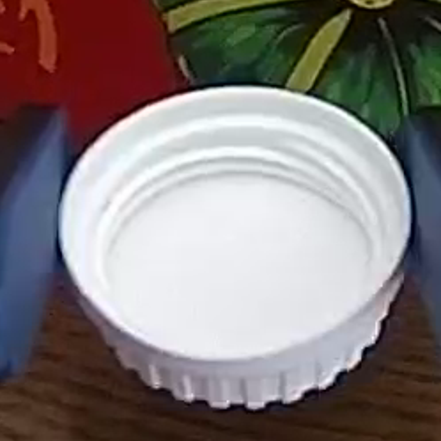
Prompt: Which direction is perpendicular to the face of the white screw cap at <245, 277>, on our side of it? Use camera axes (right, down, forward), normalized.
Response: x=-0.06, y=-0.59, z=-0.80

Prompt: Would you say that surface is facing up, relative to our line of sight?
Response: yes

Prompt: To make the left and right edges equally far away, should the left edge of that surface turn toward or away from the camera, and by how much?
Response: turn it 3° toward the camera

